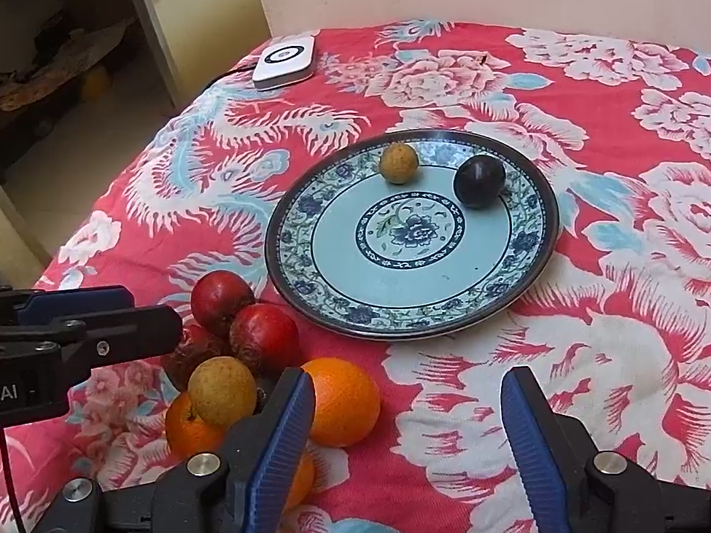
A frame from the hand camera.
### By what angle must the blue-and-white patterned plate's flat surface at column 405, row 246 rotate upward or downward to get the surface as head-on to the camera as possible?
Turn it downward by 44°.

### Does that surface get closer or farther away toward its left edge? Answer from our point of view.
Farther away.

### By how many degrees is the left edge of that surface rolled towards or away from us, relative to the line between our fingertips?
Away from us by 8°.

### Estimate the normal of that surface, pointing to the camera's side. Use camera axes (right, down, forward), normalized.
(-0.22, -0.65, -0.73)

